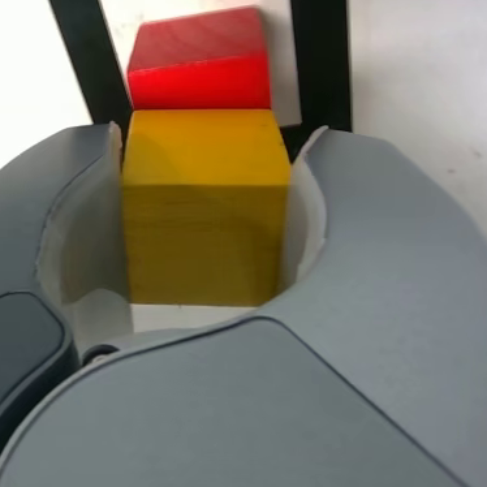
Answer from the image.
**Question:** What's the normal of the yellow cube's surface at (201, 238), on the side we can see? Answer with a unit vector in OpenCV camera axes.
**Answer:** (0.08, 0.53, -0.84)

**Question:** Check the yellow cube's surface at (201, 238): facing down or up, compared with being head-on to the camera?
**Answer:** Down

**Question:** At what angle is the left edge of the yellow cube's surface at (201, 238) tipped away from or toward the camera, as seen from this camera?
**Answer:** Toward by 1°

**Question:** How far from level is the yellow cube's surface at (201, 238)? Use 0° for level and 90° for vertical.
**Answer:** 12°

